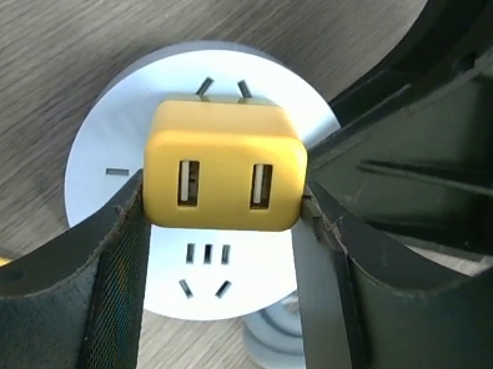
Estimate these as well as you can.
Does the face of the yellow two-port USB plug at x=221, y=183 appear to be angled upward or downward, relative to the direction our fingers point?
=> Upward.
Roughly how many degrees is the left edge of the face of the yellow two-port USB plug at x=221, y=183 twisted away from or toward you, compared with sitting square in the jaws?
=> 2° toward me.
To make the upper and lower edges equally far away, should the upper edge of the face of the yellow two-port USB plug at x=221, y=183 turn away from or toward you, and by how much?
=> Turn it 27° away from me.
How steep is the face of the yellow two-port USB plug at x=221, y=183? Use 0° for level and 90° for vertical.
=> 32°.
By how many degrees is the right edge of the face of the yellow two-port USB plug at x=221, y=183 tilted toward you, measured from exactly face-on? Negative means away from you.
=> -1
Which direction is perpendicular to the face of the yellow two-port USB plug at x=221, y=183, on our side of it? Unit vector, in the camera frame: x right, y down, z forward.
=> [0.06, 0.45, -0.89]
